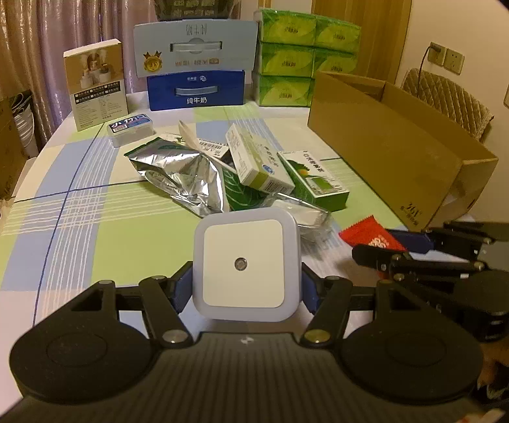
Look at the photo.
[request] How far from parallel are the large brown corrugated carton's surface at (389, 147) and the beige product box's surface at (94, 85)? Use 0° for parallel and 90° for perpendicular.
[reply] 71°
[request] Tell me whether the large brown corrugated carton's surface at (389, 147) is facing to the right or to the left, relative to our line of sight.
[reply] to the left
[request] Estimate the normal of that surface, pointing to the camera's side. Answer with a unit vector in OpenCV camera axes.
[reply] [-0.94, 0.20, -0.27]
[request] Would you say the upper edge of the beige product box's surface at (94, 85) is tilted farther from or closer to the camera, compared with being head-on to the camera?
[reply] closer to the camera
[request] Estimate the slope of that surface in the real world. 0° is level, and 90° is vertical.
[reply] 90°
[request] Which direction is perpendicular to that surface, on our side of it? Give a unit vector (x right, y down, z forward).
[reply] [0.62, 0.60, -0.51]
